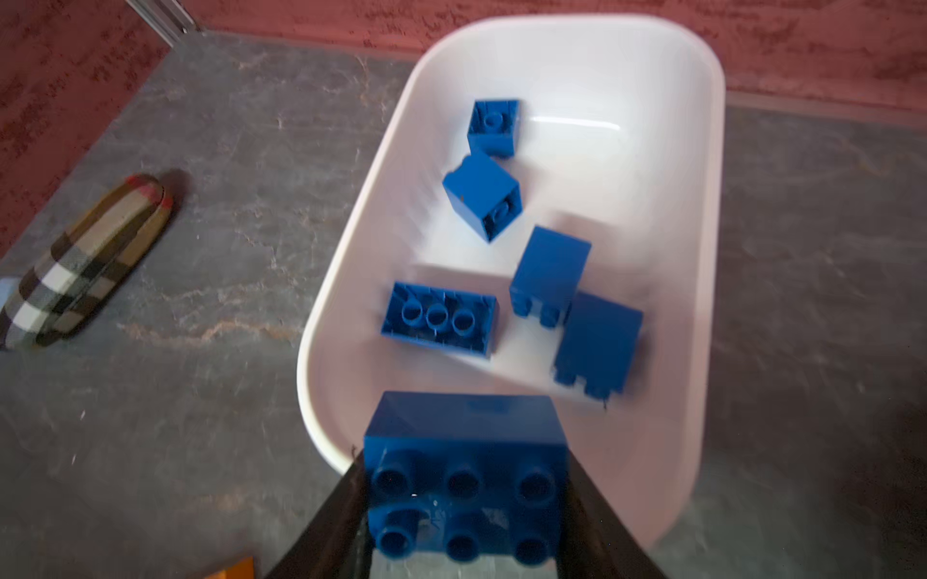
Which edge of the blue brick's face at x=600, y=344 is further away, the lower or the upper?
the upper edge

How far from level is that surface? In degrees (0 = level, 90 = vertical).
2°

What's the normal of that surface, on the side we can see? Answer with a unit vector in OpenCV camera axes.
(-0.21, -0.29, -0.93)

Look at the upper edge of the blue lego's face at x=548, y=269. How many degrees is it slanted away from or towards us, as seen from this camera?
22° away from us

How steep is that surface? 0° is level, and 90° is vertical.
1°

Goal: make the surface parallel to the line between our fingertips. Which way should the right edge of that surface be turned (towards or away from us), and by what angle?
turn it 13° away from us

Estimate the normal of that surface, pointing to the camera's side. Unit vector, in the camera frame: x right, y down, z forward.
(-0.20, -0.32, -0.92)

